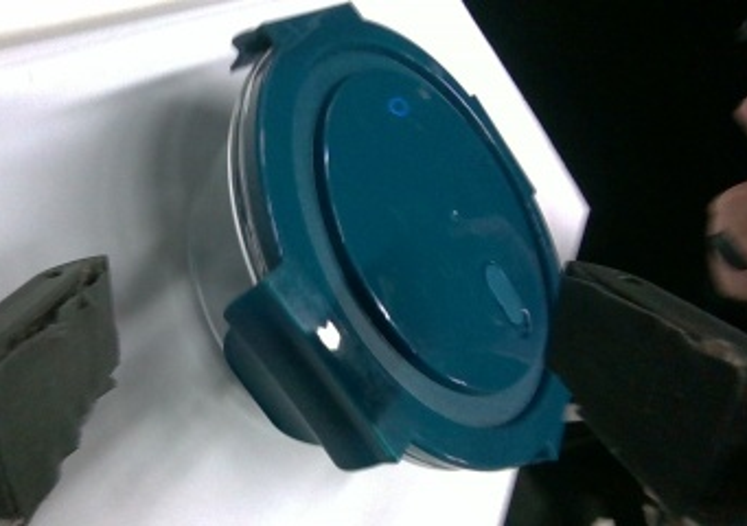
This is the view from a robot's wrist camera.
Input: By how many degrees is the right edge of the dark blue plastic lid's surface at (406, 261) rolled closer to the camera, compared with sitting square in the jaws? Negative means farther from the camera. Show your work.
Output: Normal (right, down, forward): x=0.69, y=-0.32, z=-0.65
Line between the fingertips: x=0.98, y=0.01, z=0.18
Result: -34
